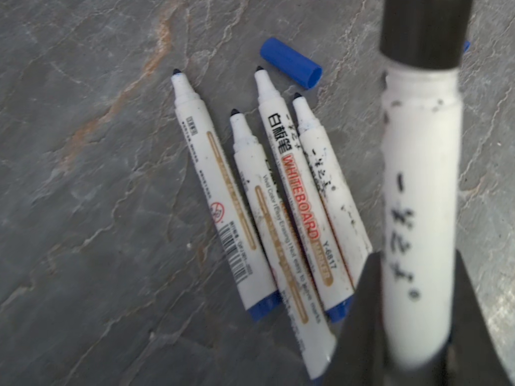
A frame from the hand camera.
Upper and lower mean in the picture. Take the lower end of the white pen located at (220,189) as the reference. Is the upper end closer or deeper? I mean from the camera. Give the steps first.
Ends: upper (176,69); lower (266,314)
Axis, lower to upper (right, down, forward): [-0.41, -0.88, 0.25]
Result: Deeper.
